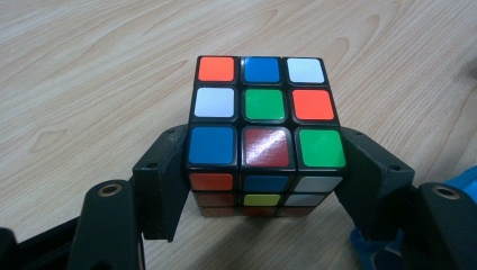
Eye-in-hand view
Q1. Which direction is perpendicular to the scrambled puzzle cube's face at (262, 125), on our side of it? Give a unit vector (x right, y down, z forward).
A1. [0.05, -0.51, -0.86]

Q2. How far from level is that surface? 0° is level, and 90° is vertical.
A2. 1°

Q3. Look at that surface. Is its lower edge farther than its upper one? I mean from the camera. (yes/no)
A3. no

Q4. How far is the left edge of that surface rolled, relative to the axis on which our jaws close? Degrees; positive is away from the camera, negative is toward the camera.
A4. -3

